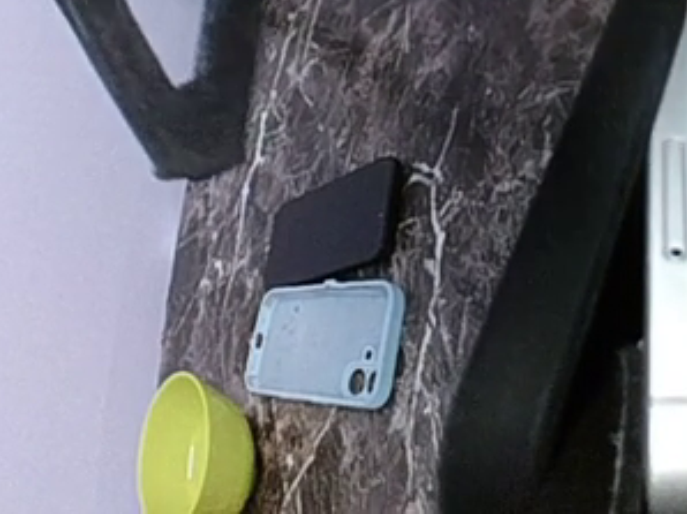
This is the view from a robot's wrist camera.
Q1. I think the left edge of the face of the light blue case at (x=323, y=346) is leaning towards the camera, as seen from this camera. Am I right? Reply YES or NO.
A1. NO

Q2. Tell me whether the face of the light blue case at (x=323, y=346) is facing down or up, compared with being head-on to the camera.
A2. up

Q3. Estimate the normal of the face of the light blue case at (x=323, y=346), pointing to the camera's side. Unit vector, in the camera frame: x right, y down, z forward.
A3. [-0.79, -0.30, -0.53]

